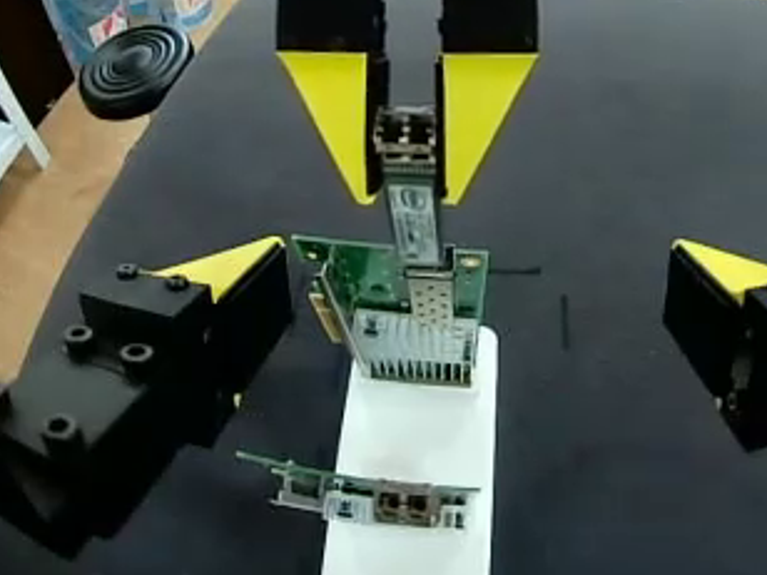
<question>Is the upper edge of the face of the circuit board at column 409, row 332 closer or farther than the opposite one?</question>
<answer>Closer.</answer>
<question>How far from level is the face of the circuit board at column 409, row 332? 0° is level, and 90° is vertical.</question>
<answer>90°.</answer>
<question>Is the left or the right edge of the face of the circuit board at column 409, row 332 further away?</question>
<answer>Left.</answer>
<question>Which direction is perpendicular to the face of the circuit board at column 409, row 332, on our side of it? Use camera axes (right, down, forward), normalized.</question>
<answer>x=-0.14, y=0.89, z=-0.44</answer>
